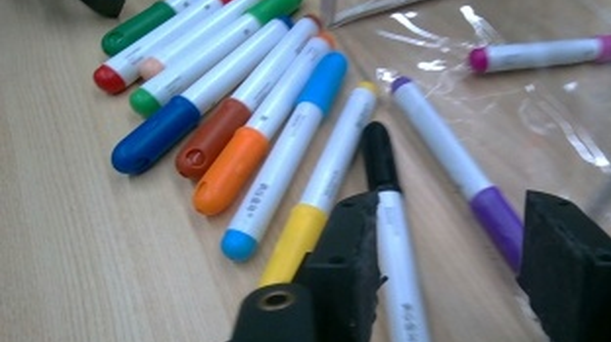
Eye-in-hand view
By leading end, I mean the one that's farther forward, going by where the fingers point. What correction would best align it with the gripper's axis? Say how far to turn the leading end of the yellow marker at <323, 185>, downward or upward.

turn it 36° down

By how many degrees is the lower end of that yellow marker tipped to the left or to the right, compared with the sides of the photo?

25° left

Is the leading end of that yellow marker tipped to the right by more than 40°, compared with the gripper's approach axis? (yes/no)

no

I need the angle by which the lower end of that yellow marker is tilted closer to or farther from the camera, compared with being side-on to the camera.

34° closer

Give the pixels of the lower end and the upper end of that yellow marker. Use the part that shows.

<274, 289> and <371, 84>

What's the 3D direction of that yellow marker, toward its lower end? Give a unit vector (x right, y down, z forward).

[-0.38, 0.75, -0.54]

